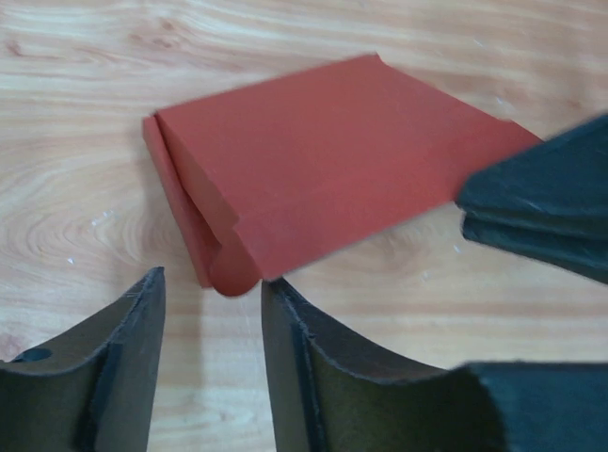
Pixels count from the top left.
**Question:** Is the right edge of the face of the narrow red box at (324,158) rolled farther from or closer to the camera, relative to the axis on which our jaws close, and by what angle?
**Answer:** Closer by 6°

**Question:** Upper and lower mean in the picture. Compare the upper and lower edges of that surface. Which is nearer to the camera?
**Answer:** Lower

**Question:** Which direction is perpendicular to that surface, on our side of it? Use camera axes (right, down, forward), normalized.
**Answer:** (0.06, -0.73, -0.68)

